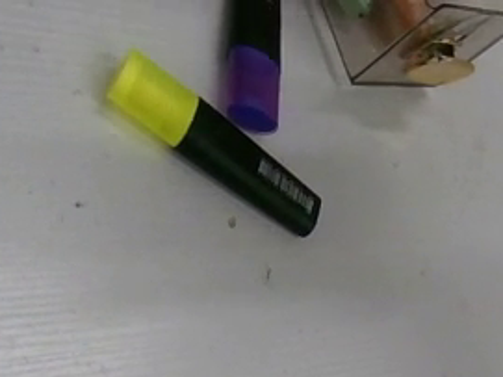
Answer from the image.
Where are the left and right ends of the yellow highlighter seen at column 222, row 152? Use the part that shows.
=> column 117, row 74 and column 318, row 221
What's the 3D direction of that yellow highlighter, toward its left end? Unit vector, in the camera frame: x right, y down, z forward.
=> x=-0.77, y=-0.52, z=-0.38
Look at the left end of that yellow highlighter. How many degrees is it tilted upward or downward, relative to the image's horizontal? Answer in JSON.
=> {"direction": "up", "degrees": 36}
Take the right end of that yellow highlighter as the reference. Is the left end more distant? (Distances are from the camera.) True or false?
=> False
